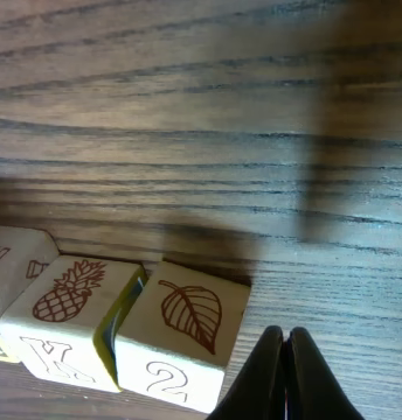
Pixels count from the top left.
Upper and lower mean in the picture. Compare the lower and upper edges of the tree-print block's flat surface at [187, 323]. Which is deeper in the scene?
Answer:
Upper
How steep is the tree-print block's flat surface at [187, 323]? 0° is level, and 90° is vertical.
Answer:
89 deg
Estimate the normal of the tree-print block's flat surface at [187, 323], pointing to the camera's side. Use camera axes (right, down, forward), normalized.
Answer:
x=0.09, y=-0.73, z=-0.67
